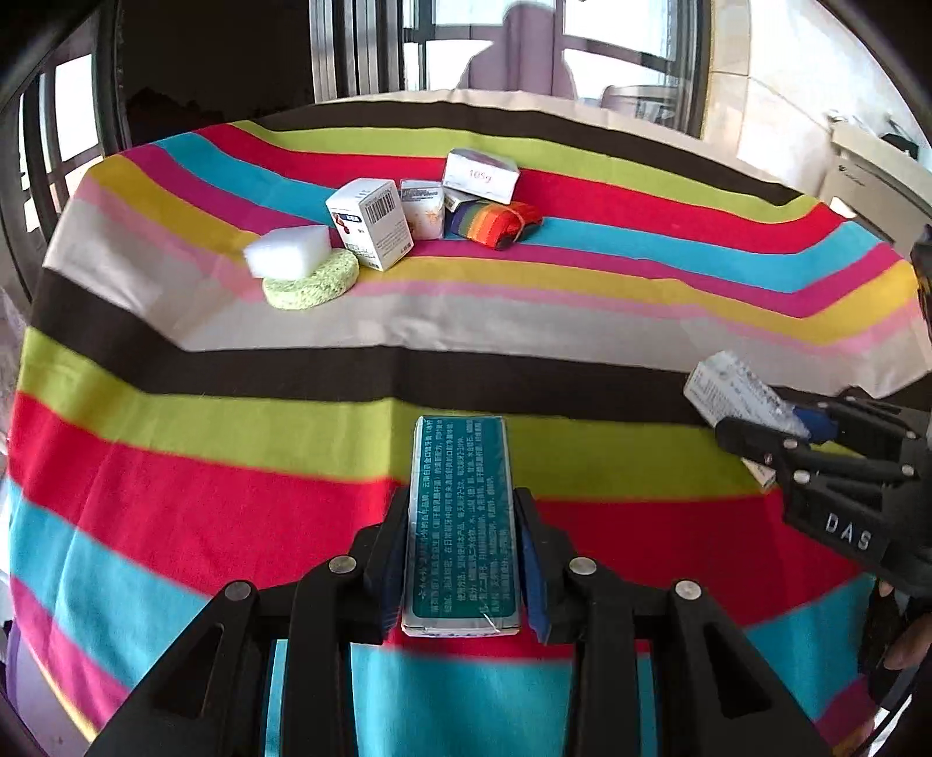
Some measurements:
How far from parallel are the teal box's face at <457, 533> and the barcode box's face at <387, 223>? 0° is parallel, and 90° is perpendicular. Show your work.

Normal (right, down, forward): x=-0.02, y=-0.73, z=-0.69
Other normal: x=0.80, y=0.34, z=-0.49
Result: 86 degrees

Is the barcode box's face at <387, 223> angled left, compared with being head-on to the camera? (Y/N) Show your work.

Normal (right, down, forward): x=0.80, y=0.34, z=-0.49
Result: N

